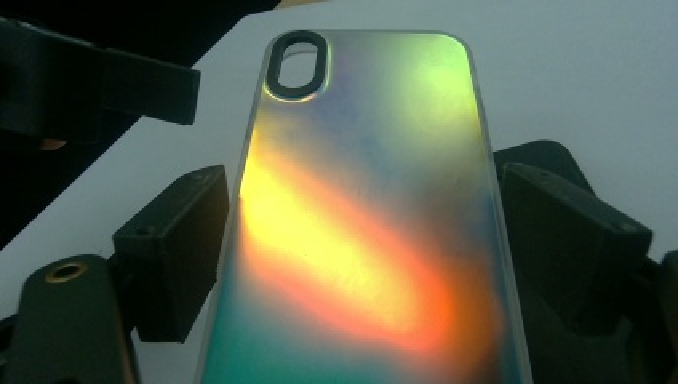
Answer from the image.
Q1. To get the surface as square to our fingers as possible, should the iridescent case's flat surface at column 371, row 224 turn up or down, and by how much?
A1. turn it down by 43 degrees

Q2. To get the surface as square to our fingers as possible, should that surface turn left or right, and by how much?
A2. turn it right by 3 degrees

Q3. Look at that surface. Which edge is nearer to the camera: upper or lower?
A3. lower

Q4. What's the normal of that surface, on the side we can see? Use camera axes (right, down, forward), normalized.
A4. x=-0.03, y=-0.43, z=-0.90

